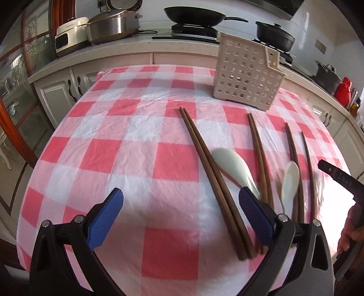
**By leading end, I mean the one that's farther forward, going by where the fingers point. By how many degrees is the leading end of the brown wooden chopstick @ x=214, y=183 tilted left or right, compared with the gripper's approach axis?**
19° left

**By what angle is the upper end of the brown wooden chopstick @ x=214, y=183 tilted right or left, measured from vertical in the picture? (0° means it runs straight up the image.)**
23° left

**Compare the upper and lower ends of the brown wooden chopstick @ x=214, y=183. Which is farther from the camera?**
the upper end

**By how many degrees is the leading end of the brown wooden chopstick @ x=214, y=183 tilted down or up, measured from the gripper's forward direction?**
37° up

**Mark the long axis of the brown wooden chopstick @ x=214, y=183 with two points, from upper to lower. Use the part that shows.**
x=179, y=107 and x=244, y=259

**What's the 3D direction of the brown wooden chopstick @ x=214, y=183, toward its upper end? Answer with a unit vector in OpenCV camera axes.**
[-0.27, -0.75, 0.60]

